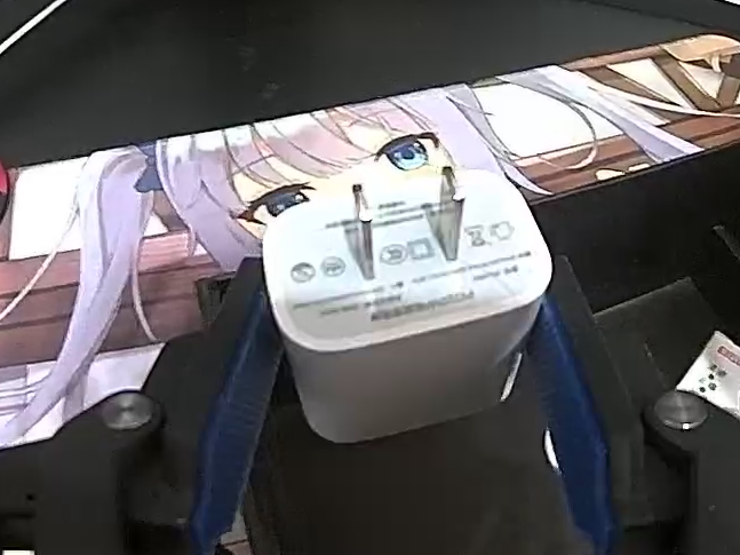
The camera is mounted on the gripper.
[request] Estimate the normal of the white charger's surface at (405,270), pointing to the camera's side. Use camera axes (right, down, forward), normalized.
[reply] x=0.03, y=-0.43, z=-0.90
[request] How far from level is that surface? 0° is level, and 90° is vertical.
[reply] 11°.
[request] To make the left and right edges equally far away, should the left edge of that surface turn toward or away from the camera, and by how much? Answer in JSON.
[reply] {"turn": "away", "degrees": 4}
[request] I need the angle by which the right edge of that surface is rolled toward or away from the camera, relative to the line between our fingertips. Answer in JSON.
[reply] {"direction": "away", "degrees": 3}
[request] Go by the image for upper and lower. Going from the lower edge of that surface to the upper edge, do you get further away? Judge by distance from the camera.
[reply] Yep.
